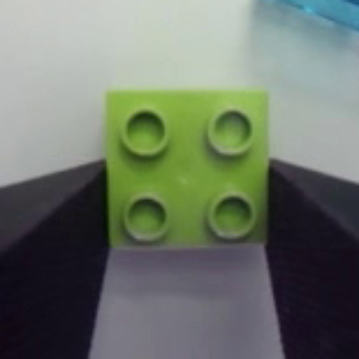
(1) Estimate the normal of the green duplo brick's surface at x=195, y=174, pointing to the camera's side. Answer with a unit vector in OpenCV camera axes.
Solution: x=0.00, y=0.18, z=-0.98
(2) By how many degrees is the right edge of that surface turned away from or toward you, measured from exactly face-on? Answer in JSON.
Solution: {"direction": "away", "degrees": 2}
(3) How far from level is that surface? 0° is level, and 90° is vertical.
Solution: 4°.
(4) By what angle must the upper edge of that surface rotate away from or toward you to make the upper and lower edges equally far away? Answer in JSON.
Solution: {"turn": "away", "degrees": 10}
